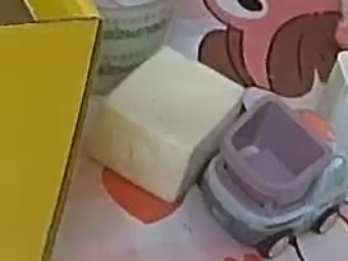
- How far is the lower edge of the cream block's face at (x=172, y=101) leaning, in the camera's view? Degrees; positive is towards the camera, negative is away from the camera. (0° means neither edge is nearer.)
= 50
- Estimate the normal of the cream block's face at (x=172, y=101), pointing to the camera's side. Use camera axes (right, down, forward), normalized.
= x=0.23, y=-0.72, z=-0.65
